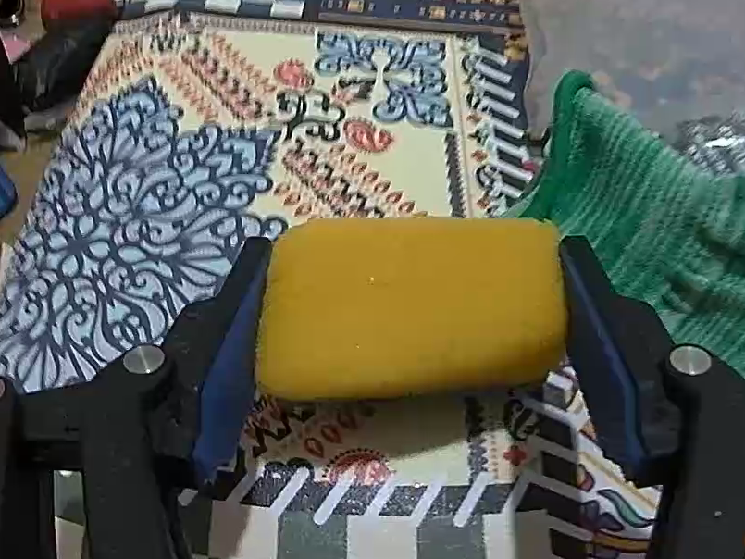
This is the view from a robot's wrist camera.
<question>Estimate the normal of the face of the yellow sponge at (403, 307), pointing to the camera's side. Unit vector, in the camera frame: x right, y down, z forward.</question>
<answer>(0.02, -0.34, -0.94)</answer>
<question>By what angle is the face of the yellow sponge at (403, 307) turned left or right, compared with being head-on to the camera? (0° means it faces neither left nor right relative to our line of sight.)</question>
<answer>4° right</answer>
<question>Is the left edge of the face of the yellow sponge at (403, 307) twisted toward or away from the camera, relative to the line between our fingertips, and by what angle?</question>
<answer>5° toward the camera</answer>
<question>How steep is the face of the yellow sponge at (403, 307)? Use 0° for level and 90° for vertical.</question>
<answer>11°</answer>
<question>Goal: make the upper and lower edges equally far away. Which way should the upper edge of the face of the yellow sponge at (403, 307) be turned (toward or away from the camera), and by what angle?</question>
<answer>turn it 17° toward the camera</answer>
